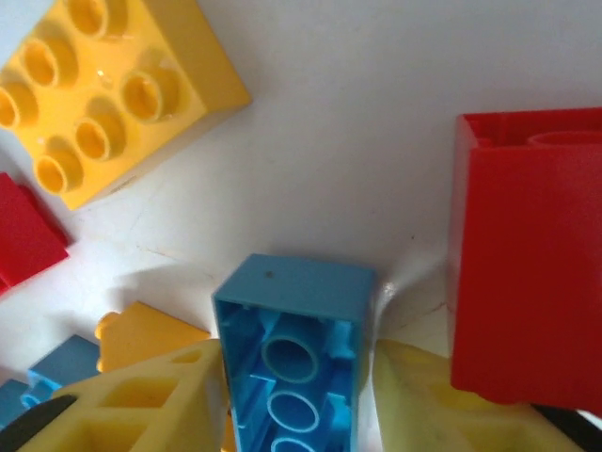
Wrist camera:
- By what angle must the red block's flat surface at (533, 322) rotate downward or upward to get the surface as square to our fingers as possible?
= Turn it 2 degrees down.
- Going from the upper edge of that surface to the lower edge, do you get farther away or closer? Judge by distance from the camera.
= Farther away.
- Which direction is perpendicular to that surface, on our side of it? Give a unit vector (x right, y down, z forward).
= [-0.32, 0.39, -0.86]
